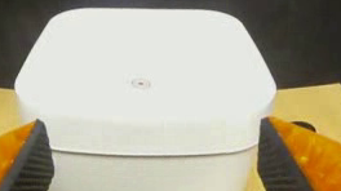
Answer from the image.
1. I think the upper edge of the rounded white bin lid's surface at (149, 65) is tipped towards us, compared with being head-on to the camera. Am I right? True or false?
False
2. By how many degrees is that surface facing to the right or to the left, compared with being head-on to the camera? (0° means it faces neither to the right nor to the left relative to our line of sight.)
3 deg right
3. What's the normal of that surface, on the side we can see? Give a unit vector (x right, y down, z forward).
x=0.05, y=-0.80, z=-0.60
